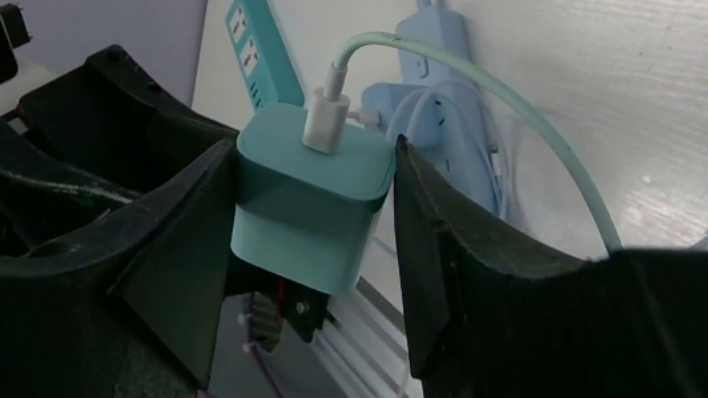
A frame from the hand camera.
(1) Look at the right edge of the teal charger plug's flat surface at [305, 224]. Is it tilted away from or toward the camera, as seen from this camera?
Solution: Toward
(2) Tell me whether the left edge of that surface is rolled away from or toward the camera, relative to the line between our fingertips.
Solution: Away
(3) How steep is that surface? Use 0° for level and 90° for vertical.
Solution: 47°
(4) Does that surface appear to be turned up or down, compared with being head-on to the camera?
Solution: Down
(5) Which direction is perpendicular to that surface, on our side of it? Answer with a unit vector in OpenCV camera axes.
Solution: [-0.23, 0.64, -0.73]
